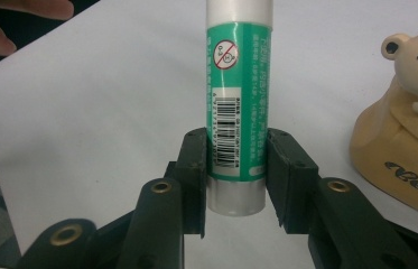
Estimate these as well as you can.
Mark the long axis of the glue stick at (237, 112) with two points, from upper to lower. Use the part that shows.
(239, 0) and (235, 215)
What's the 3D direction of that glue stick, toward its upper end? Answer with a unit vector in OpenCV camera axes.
x=0.00, y=-0.99, z=-0.14
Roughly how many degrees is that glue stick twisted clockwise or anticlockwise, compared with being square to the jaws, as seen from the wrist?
0°.
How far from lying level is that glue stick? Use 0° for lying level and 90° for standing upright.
39°.
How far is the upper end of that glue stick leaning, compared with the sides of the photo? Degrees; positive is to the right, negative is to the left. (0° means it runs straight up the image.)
1
